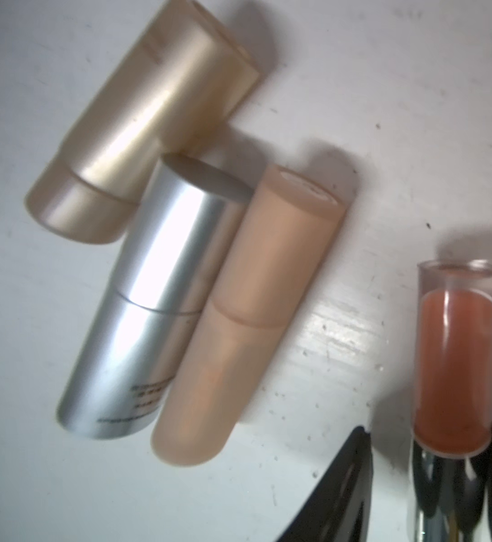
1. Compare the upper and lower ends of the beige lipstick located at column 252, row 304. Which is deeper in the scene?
The lower end
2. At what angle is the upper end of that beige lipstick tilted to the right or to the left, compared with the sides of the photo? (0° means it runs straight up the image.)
25° to the right
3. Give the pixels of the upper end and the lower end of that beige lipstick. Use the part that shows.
column 309, row 179 and column 178, row 465
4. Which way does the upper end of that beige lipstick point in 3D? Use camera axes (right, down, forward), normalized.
(0.34, -0.83, -0.44)
